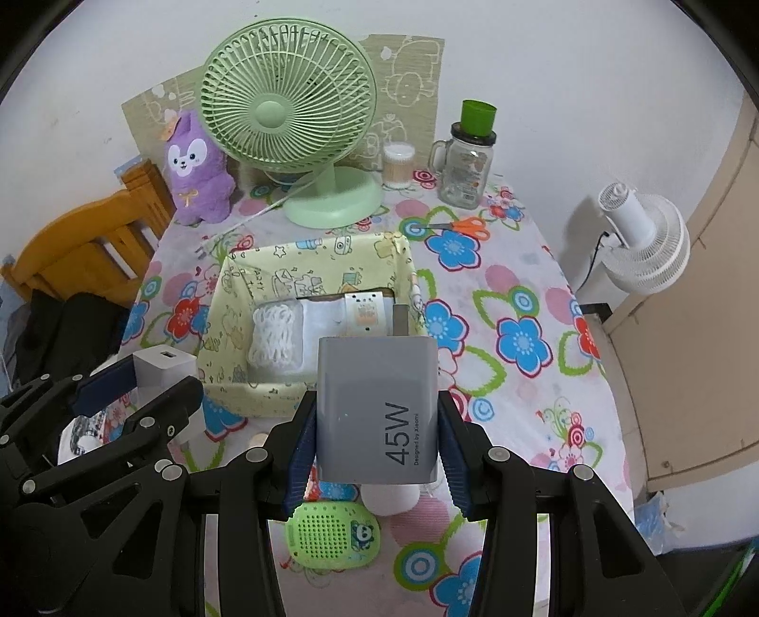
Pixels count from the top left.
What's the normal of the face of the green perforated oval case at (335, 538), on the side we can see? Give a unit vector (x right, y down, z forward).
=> x=-0.01, y=-0.53, z=-0.85
